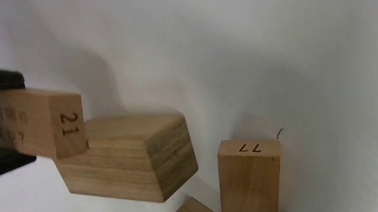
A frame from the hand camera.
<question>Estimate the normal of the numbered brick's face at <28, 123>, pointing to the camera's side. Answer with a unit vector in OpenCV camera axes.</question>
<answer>x=-0.48, y=0.08, z=-0.87</answer>
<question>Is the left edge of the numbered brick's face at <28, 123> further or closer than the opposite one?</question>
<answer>further</answer>
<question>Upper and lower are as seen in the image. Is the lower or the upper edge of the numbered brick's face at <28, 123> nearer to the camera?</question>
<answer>upper</answer>
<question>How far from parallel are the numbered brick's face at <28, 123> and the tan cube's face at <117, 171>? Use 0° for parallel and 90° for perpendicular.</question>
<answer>15°</answer>
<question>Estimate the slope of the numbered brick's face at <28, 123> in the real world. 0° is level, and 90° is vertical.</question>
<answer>15°</answer>
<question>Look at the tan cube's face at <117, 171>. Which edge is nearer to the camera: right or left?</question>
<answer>right</answer>
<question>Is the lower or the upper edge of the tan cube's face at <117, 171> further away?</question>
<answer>lower</answer>
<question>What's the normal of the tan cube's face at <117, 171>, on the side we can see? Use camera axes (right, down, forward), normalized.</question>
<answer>x=-0.51, y=0.32, z=-0.80</answer>
